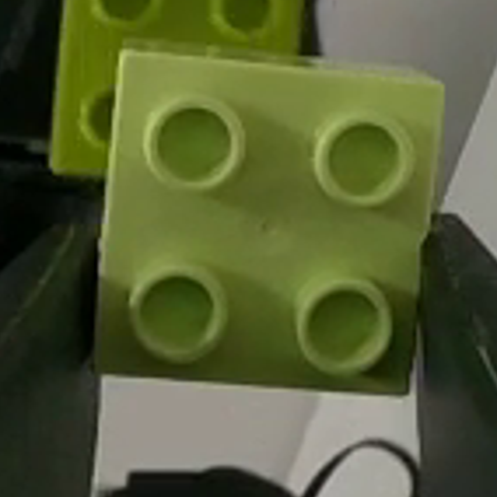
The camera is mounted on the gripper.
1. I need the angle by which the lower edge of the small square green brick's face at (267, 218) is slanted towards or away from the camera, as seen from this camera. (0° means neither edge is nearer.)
7 degrees away
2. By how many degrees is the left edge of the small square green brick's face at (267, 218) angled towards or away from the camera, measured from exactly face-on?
2 degrees away
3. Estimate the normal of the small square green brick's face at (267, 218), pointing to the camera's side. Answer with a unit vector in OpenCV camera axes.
[-0.05, 0.15, -0.99]
